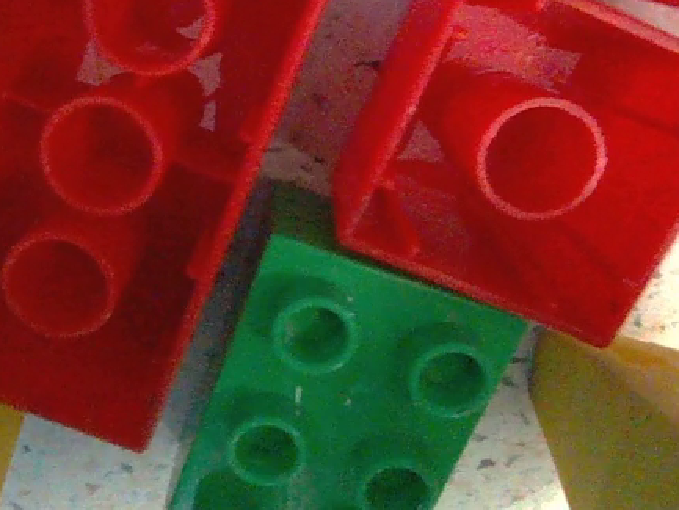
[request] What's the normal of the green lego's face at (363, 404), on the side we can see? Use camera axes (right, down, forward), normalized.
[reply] [0.06, 0.40, -0.91]
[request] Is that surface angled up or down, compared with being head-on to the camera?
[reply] Down
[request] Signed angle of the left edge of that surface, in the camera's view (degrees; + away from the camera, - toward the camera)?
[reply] -6
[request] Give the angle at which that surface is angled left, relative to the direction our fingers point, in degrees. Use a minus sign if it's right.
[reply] 2
